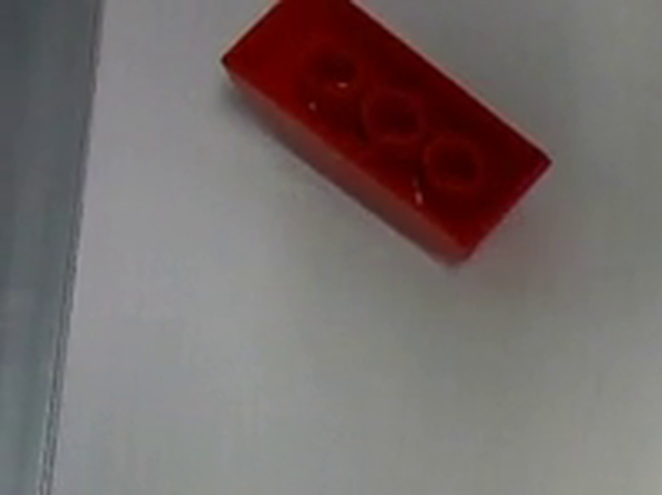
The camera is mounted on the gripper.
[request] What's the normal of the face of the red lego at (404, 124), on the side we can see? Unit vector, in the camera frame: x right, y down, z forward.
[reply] x=-0.16, y=-0.37, z=-0.92
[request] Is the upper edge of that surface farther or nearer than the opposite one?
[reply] farther
